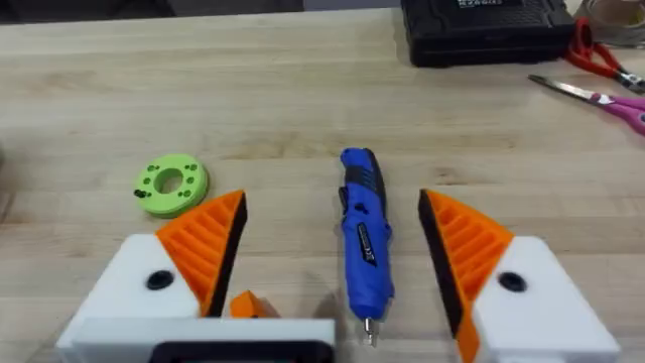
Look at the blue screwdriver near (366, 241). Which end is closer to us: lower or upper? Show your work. Ends: upper (360, 147); lower (372, 345)
Axis, lower to upper (right, down, forward): x=0.00, y=-0.86, z=0.51
Result: the lower end
